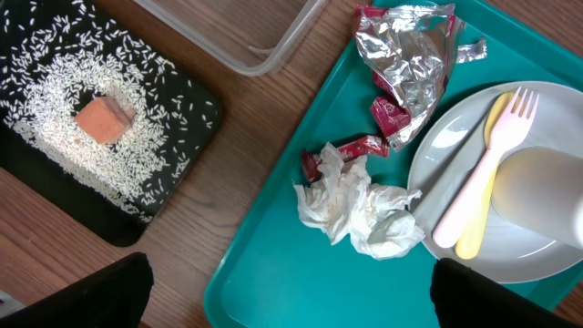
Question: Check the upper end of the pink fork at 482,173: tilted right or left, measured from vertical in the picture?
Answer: Right

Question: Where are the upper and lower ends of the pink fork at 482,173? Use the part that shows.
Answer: 532,91 and 439,245

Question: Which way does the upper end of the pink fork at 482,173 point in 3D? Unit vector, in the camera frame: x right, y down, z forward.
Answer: x=0.36, y=-0.89, z=-0.28

